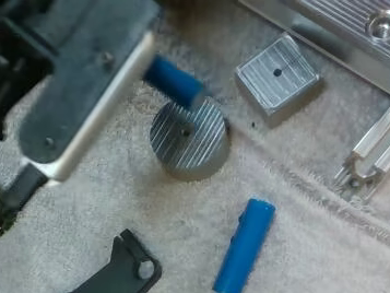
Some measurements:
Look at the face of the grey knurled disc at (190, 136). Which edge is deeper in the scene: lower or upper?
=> Upper.
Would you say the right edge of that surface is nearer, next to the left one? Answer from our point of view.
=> Yes.
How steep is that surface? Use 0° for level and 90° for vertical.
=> 2°.
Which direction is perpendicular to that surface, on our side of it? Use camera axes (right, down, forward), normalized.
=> (-0.19, -0.32, -0.93)
